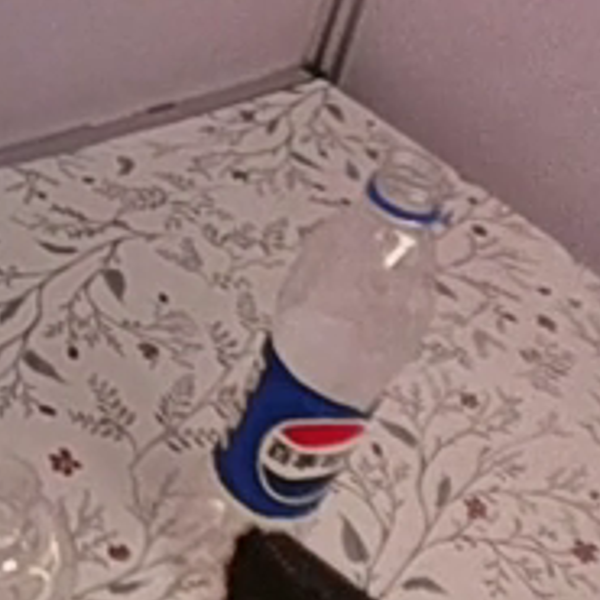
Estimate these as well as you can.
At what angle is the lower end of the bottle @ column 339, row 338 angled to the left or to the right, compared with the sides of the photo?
left by 26°
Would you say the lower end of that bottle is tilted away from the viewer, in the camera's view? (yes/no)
yes
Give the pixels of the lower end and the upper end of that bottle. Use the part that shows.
column 246, row 514 and column 420, row 156
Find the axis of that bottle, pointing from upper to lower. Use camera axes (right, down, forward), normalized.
(-0.37, 0.81, 0.45)
